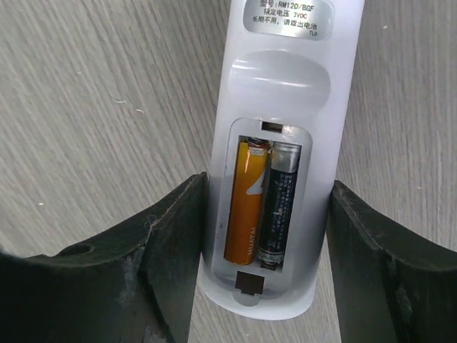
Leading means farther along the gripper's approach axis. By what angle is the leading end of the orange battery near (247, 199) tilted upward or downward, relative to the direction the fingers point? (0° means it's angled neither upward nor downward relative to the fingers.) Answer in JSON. {"direction": "up", "degrees": 50}
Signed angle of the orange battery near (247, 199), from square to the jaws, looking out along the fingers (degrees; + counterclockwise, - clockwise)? -10
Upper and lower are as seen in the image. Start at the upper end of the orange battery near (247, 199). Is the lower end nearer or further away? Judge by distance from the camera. Further away
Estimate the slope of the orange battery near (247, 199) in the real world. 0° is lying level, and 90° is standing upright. 15°
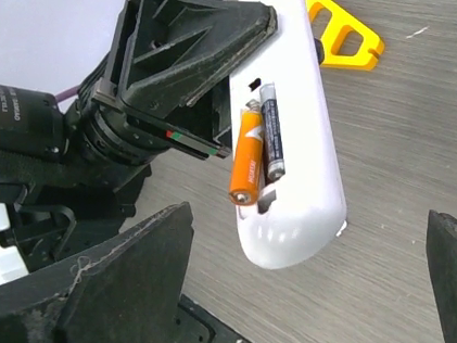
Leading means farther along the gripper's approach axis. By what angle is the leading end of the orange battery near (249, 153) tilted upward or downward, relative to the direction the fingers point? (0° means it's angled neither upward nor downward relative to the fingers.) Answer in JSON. {"direction": "up", "degrees": 5}
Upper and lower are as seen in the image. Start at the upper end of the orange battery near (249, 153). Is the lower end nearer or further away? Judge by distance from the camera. Nearer
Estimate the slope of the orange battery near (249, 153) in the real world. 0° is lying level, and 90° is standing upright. 19°
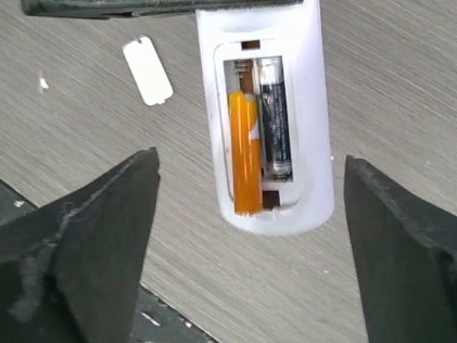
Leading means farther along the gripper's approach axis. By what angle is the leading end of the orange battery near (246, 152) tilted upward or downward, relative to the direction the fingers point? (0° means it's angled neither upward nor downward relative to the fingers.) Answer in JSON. {"direction": "up", "degrees": 48}
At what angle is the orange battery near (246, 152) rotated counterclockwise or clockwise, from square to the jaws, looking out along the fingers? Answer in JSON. {"direction": "CCW", "degrees": 2}
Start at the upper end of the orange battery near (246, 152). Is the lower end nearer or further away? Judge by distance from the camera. Further away
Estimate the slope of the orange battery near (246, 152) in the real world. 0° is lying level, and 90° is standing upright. 10°
